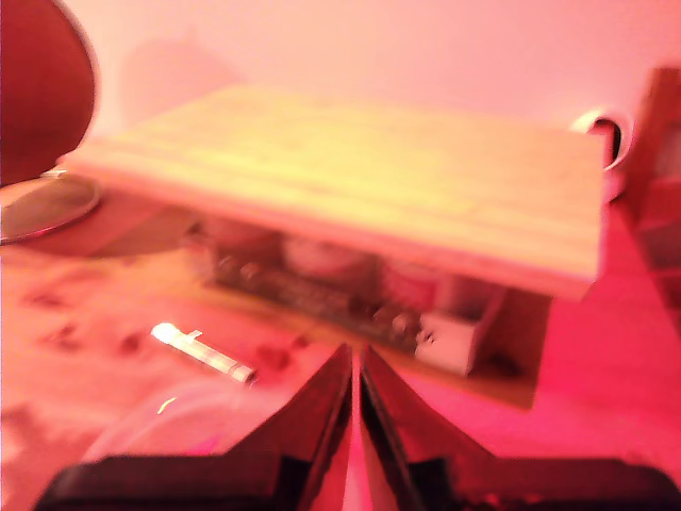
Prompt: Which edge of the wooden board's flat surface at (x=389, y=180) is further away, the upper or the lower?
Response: upper

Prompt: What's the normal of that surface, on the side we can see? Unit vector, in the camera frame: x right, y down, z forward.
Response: (-0.01, -0.83, -0.56)

